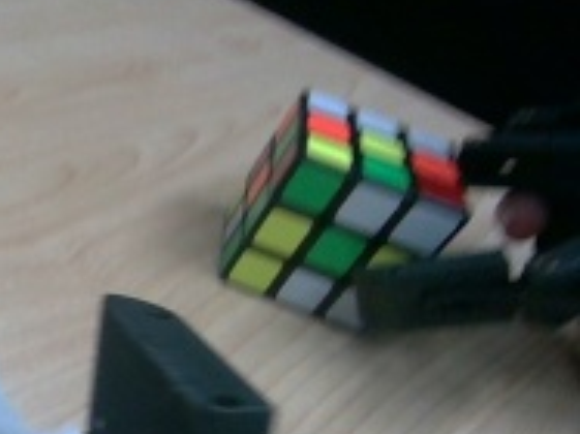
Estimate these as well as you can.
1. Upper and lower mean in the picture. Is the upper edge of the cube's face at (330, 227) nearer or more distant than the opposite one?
Nearer
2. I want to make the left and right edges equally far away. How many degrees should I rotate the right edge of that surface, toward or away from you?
Turn it toward me by 3 deg
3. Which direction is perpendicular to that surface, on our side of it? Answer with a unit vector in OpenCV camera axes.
x=0.01, y=0.50, z=-0.87
